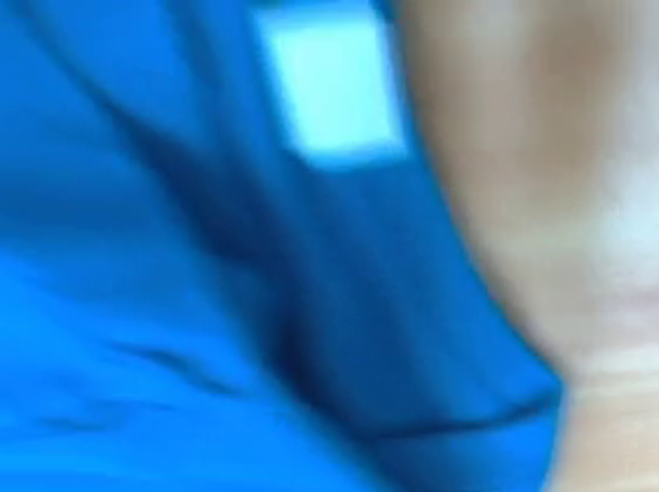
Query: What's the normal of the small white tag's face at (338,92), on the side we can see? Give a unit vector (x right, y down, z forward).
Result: x=-0.16, y=0.43, z=-0.89
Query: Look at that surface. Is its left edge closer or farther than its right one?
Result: farther
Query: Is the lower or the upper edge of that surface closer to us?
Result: upper
